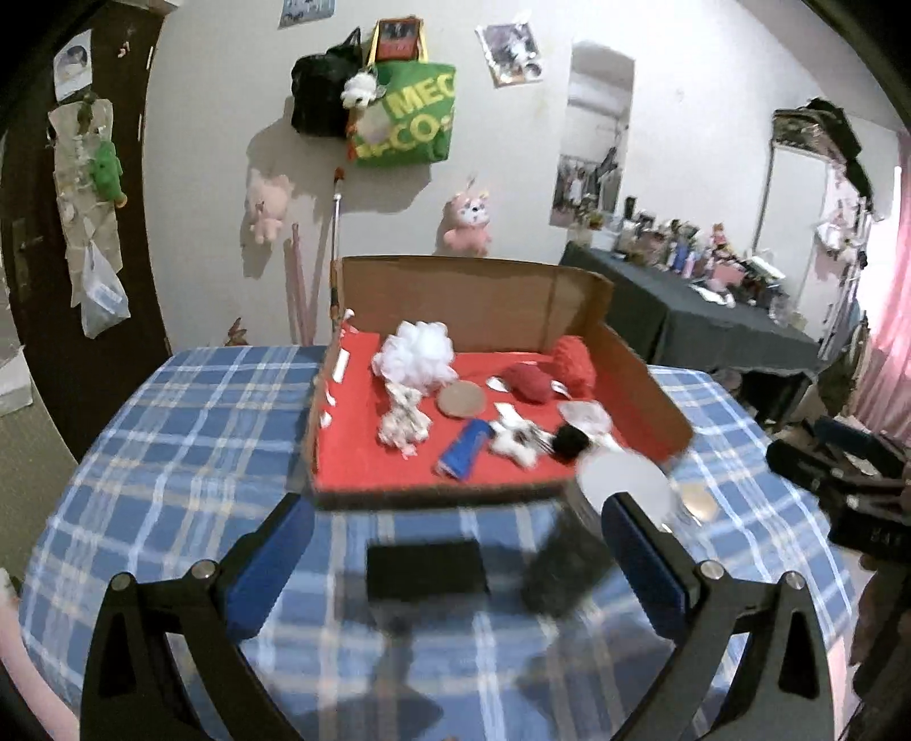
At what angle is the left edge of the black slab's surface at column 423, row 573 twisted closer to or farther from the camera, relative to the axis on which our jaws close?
closer by 5 deg

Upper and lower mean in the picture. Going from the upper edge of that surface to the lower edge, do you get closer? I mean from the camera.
yes

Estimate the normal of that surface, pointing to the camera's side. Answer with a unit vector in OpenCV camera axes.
(0.10, -0.83, -0.55)

